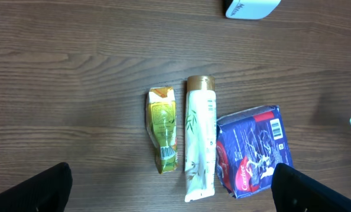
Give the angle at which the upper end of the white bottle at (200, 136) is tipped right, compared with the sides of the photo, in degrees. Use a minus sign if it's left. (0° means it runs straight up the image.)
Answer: 1
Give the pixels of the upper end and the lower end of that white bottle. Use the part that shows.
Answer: (200, 75) and (198, 202)
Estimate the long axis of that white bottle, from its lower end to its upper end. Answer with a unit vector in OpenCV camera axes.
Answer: x=0.02, y=-1.00, z=0.06
